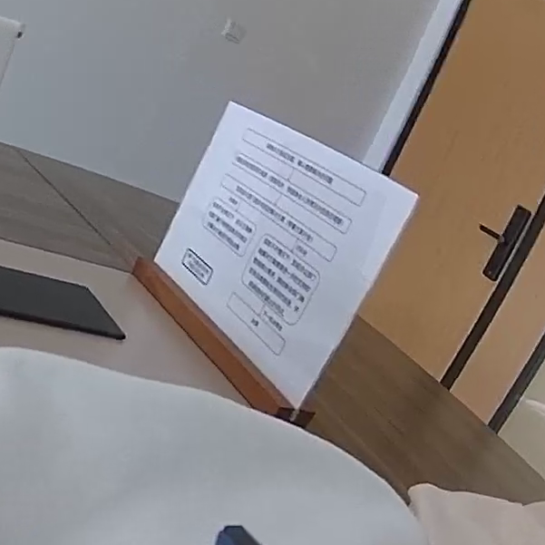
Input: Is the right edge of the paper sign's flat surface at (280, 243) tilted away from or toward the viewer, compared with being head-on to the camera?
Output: Toward the viewer.
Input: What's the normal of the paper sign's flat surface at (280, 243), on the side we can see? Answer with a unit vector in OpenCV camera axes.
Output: x=-0.67, y=-0.26, z=-0.70
